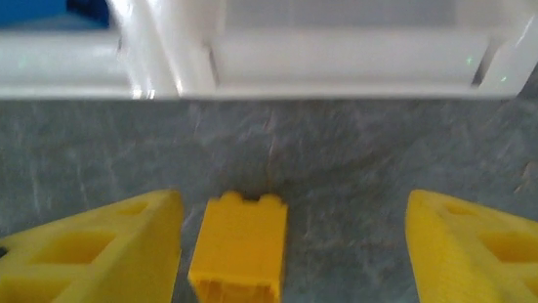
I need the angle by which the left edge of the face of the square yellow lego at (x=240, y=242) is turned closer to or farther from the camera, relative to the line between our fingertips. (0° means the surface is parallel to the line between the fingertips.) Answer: 1° farther
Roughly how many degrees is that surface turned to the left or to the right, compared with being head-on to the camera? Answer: 8° left
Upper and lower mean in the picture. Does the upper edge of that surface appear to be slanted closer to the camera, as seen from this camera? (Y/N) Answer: N
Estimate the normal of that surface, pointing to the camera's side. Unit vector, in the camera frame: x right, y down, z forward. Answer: [-0.07, -0.59, -0.81]
